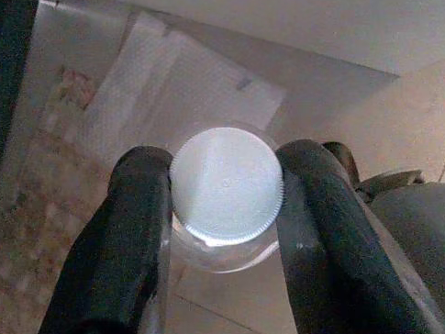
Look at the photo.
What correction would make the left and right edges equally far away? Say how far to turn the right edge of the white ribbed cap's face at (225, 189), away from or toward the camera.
turn it 2 deg toward the camera
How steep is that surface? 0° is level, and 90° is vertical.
22 deg
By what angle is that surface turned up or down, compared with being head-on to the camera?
6 deg up
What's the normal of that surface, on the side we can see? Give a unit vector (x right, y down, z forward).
x=0.02, y=-0.16, z=-0.99
